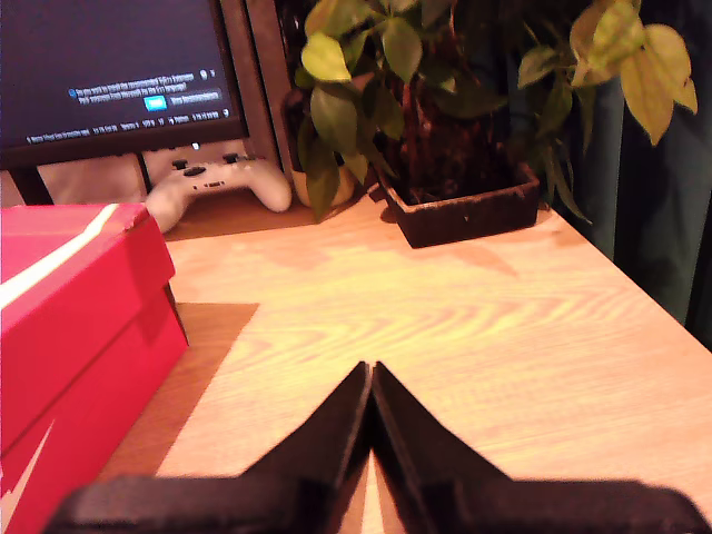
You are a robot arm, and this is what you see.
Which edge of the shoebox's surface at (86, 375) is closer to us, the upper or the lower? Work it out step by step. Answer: Normal (right, down, forward): x=0.98, y=0.08, z=-0.20
Result: upper
